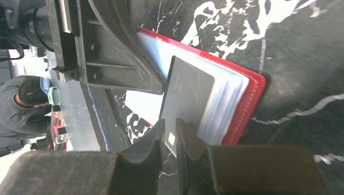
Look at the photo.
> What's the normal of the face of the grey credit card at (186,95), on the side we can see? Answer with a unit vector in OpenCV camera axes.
x=-0.75, y=0.11, z=-0.65
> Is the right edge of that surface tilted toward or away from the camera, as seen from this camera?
toward
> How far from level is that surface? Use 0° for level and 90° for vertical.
1°
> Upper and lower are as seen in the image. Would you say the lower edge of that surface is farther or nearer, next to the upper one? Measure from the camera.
farther
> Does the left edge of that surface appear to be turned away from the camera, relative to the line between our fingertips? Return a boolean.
true
